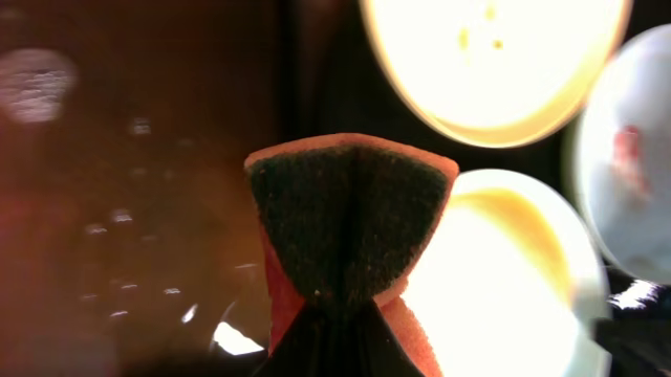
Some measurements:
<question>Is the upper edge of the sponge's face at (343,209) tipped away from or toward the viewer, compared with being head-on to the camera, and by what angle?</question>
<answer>2 degrees away</answer>
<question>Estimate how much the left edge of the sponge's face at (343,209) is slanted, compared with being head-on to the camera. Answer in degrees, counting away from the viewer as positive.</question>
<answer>-6</answer>
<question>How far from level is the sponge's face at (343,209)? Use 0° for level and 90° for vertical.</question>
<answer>13 degrees</answer>
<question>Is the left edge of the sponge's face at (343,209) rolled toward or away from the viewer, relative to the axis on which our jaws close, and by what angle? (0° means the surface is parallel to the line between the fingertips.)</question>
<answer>5 degrees toward</answer>
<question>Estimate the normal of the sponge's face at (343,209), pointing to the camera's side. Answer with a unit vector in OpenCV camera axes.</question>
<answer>x=0.08, y=-0.10, z=-0.99</answer>
